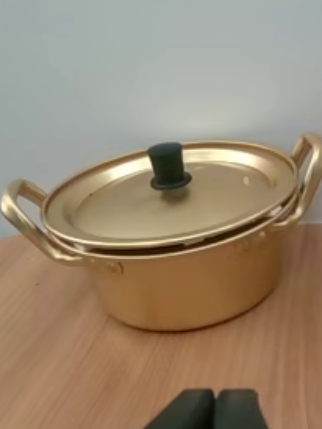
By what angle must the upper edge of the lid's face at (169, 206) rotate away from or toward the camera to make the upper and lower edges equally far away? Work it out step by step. Normal (right, down, forward): (-0.18, -0.89, -0.41)
Result: Turn it 66 degrees toward the camera.
